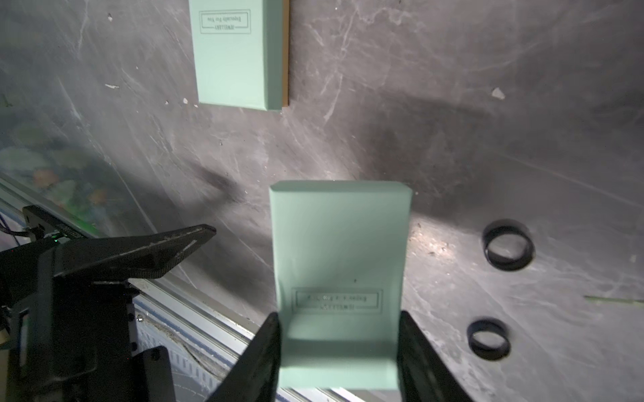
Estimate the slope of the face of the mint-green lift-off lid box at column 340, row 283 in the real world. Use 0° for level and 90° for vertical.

22 deg

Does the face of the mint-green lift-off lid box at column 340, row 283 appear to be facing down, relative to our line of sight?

yes

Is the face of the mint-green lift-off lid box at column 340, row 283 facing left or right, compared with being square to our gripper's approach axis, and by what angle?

left by 1 deg

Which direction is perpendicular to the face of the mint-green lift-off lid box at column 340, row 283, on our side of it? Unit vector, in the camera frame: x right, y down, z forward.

[-0.06, 0.14, -0.99]

